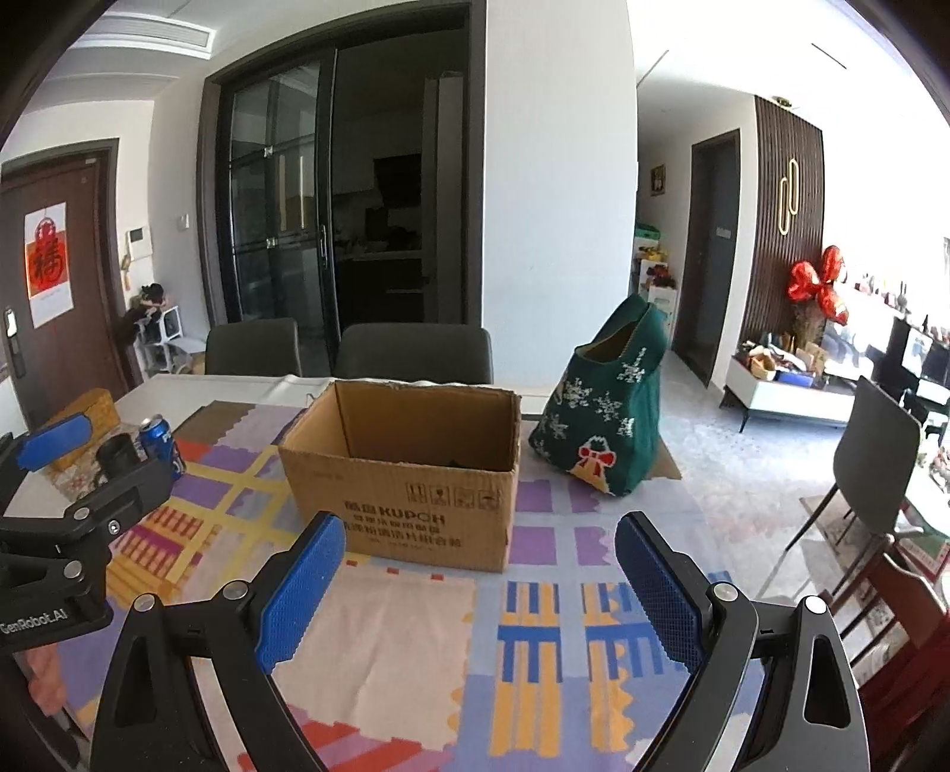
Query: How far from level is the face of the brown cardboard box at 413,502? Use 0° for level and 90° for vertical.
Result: 88°
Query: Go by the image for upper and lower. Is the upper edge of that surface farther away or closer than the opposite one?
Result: closer
